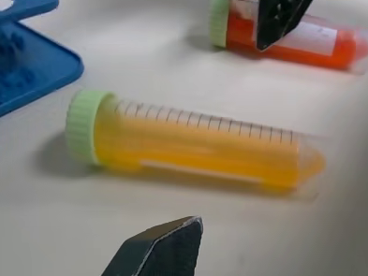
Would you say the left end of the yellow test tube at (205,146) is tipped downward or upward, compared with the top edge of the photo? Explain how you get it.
Ends: left (66,125); right (324,165)
Result: Up.
